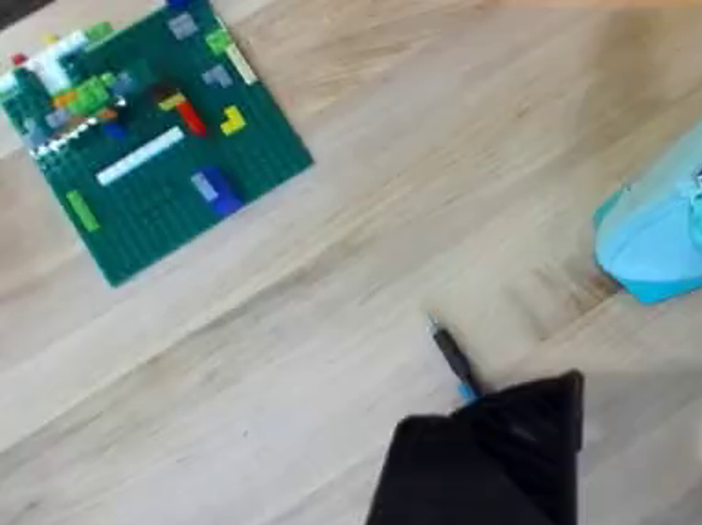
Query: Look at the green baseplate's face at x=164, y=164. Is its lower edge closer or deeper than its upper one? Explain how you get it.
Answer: Normal (right, down, forward): x=-0.30, y=-0.21, z=-0.93
Result: closer
